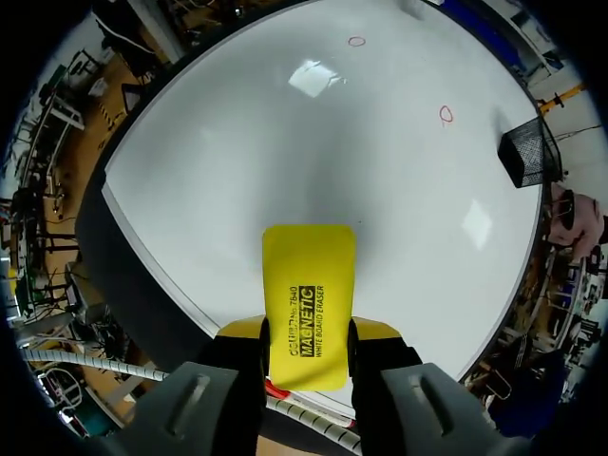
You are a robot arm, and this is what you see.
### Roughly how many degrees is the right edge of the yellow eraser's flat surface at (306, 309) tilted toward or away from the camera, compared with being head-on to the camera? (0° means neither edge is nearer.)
toward the camera by 2°

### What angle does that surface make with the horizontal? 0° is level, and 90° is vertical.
3°

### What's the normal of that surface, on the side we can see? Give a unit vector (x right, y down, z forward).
(-0.04, -0.05, -1.00)

